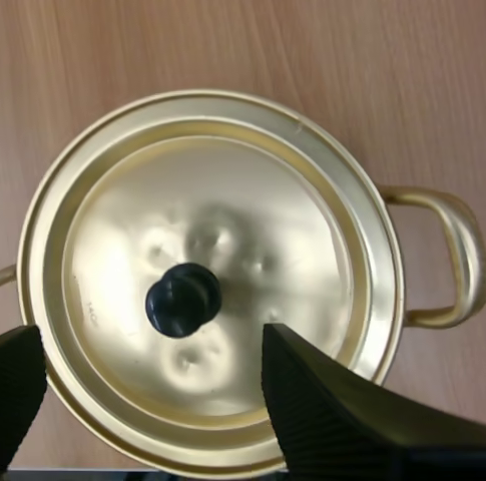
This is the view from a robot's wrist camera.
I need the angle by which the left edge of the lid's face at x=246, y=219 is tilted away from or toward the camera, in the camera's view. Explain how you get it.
Normal (right, down, forward): x=-0.14, y=0.04, z=-0.99
Result: 7° away from the camera
